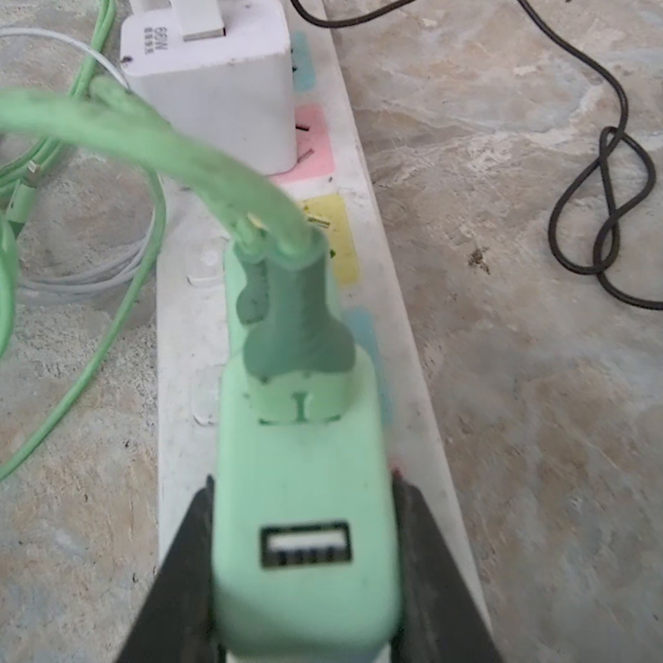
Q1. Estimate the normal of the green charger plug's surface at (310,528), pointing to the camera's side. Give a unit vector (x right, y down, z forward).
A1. [0.01, -0.36, -0.93]

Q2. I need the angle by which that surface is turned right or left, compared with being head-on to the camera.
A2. Left by 1 degree

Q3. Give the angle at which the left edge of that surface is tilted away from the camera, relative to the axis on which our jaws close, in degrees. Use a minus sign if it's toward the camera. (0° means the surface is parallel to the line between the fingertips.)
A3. 2

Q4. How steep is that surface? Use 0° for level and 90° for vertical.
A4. 3 degrees

